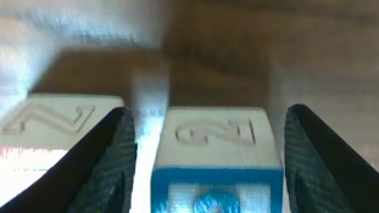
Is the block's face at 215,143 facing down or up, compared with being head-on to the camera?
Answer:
up
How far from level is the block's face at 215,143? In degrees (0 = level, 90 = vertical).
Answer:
90°
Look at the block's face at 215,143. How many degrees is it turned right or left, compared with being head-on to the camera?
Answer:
right by 4°
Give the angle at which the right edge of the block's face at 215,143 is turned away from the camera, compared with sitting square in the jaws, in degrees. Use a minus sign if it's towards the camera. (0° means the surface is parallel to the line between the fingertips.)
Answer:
1
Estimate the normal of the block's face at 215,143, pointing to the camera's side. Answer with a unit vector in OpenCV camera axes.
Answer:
(0.01, -0.92, -0.40)
